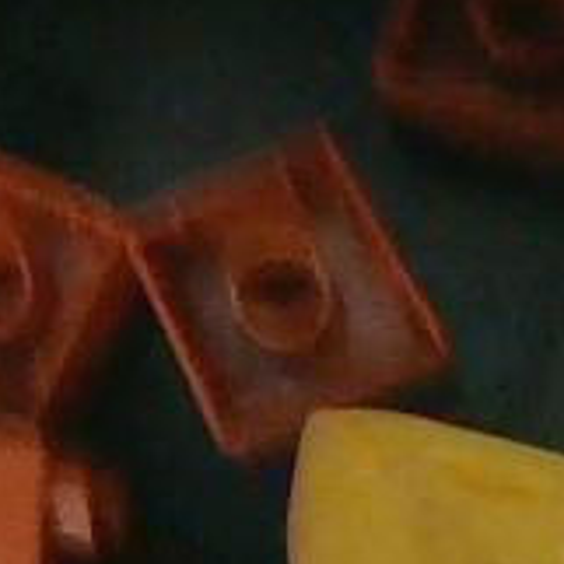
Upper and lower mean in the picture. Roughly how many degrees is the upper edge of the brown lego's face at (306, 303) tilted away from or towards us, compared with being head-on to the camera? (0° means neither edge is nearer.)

11° away.

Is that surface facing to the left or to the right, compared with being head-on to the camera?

Left.

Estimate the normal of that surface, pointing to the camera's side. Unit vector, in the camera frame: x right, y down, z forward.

[-0.15, -0.20, -0.97]

